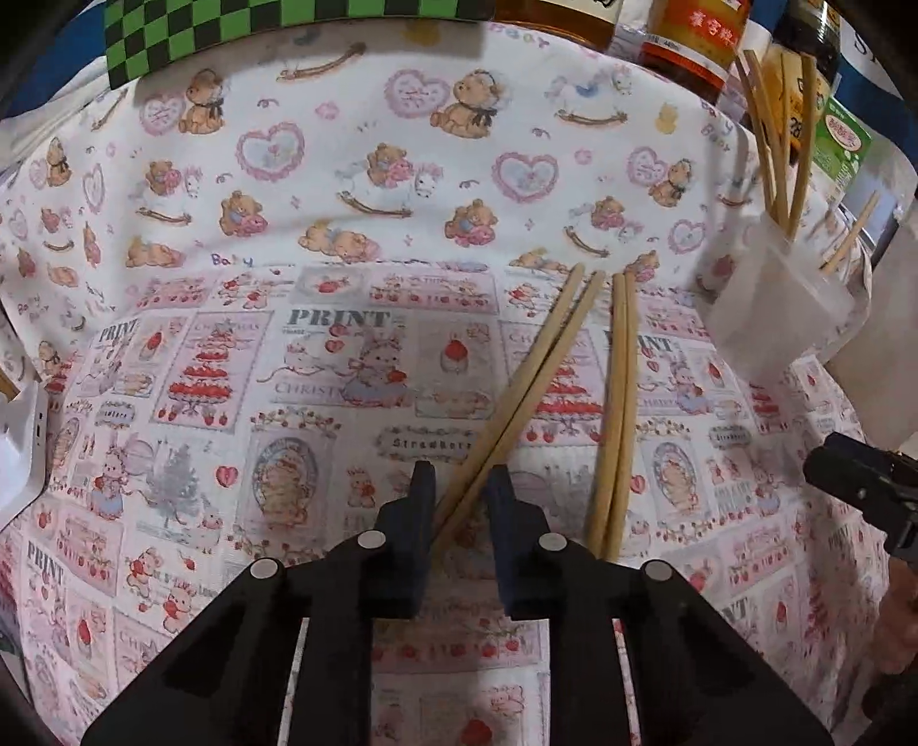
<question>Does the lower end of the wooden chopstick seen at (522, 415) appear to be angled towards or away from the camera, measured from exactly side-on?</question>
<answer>towards</answer>
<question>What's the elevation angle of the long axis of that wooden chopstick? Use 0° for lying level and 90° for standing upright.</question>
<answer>0 deg</answer>
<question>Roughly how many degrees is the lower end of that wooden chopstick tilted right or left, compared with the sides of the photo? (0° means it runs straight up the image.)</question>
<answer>31 deg left</answer>
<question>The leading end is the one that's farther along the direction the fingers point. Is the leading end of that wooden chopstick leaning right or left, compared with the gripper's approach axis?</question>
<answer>right</answer>
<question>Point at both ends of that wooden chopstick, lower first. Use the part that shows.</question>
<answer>(432, 554) and (601, 271)</answer>
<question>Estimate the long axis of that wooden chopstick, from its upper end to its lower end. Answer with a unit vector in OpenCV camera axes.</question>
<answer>x=-0.52, y=0.64, z=-0.56</answer>
